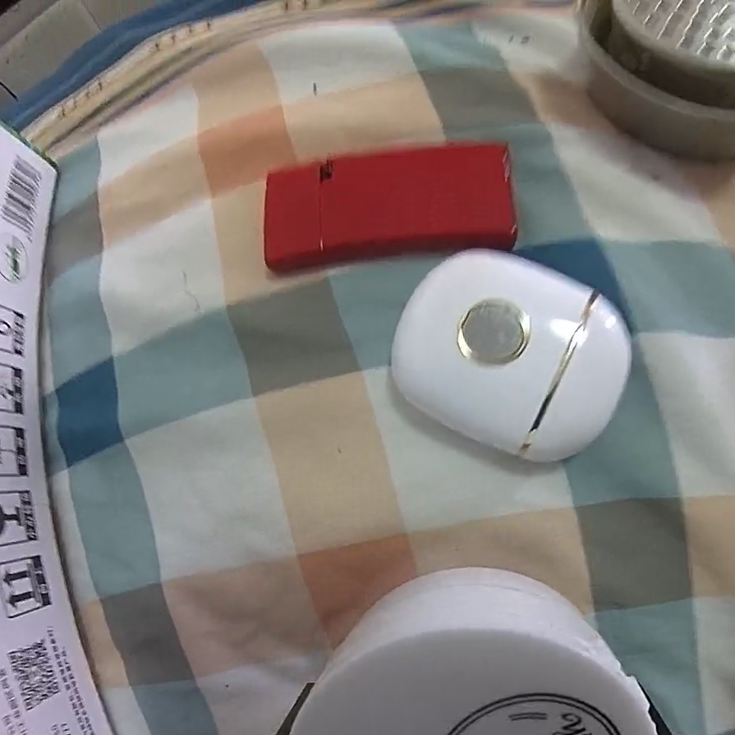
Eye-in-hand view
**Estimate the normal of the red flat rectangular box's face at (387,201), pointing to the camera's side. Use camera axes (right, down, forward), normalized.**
[-0.19, -0.23, -0.95]

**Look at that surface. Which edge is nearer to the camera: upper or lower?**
lower

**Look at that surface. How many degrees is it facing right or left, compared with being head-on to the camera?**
10 degrees left

